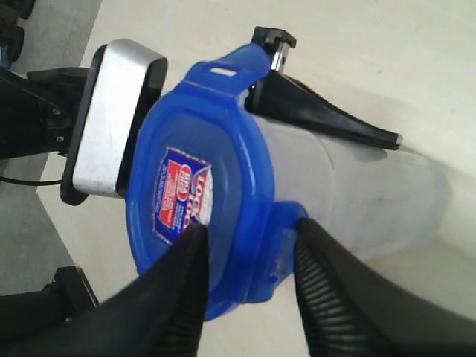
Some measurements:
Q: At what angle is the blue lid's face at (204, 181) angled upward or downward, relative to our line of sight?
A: 1 deg upward.
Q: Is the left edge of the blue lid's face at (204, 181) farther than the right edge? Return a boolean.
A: True
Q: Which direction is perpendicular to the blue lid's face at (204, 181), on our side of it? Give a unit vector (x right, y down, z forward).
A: x=-0.67, y=-0.02, z=-0.75
